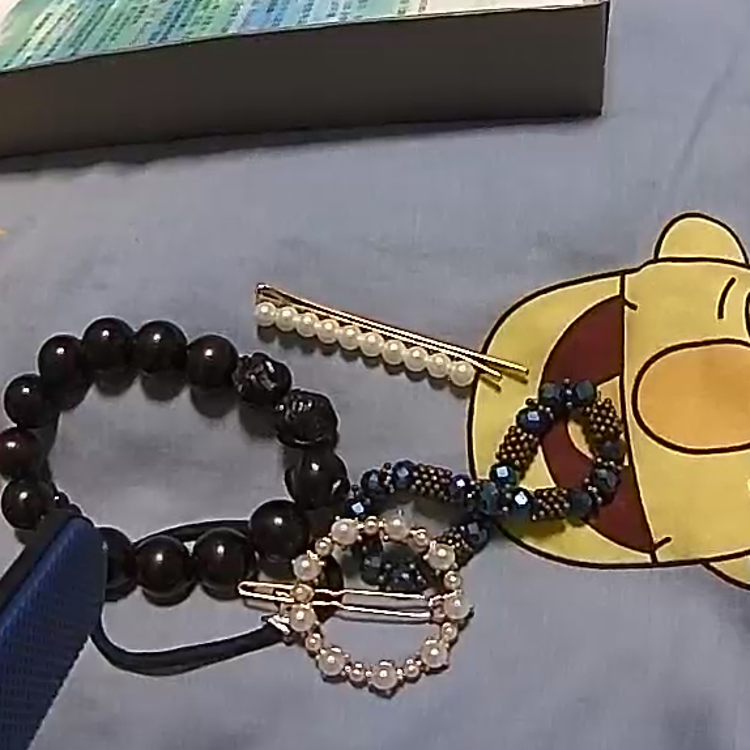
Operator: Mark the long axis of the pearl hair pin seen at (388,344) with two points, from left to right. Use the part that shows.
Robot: (251,302) and (526,385)
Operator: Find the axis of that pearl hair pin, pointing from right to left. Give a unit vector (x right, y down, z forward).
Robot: [-0.93, -0.29, 0.21]
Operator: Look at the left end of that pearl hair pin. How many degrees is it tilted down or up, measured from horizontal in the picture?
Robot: 17° up
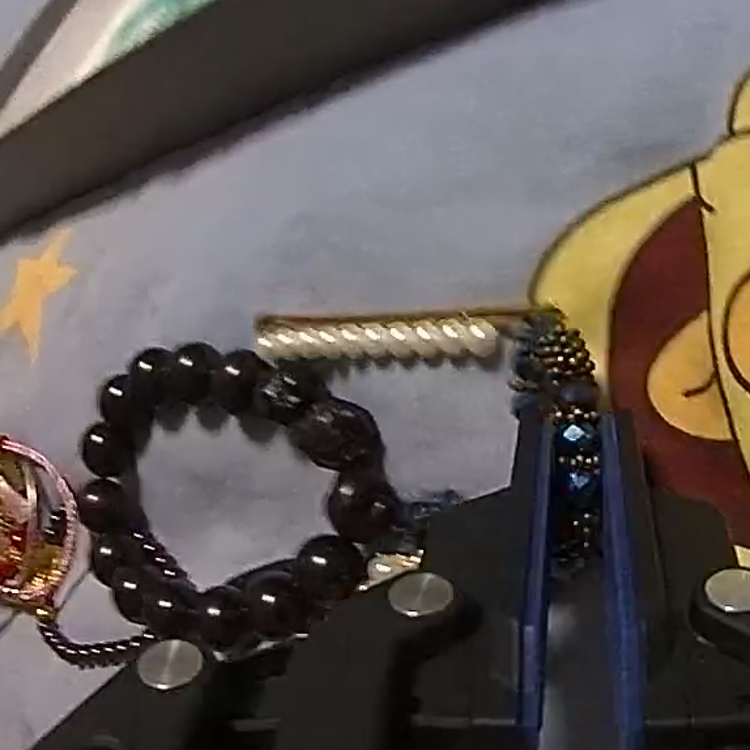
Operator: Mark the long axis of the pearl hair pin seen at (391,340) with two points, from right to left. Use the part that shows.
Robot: (529,336) and (253,342)
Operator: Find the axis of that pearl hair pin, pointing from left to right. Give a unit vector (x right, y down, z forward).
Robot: [0.85, 0.00, -0.52]
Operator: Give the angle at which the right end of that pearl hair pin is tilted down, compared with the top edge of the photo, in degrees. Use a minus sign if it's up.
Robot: -1
